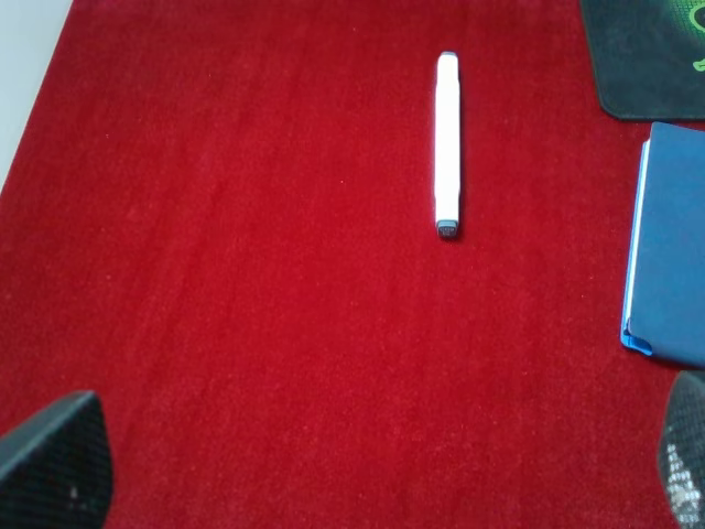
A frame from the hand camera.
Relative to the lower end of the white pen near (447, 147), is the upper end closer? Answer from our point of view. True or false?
False.
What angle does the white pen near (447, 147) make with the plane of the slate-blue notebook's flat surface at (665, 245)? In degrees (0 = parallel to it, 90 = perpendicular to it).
1 degree.
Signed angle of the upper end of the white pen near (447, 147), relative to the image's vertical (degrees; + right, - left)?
0
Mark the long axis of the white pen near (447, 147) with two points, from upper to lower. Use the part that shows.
(447, 52) and (446, 237)
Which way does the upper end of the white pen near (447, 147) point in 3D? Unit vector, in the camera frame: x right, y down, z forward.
[0.06, -0.90, 0.43]
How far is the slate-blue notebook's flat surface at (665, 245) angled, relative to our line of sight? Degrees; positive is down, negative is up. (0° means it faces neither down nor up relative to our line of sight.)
-30
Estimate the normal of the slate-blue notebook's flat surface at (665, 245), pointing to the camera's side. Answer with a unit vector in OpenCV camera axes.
[-0.06, -0.45, -0.89]
